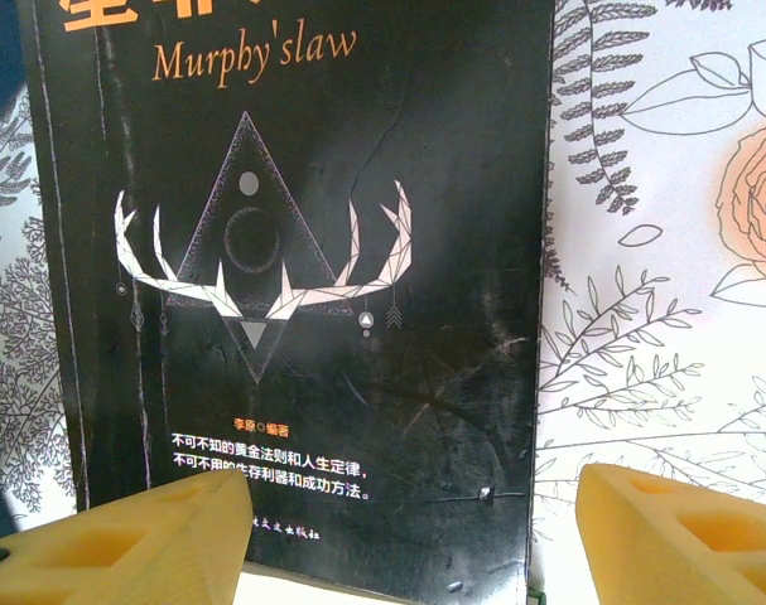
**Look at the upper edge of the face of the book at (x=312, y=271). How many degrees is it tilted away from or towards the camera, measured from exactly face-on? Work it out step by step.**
Normal (right, down, forward): [-0.33, 0.14, -0.93]
Result: towards the camera by 6 degrees

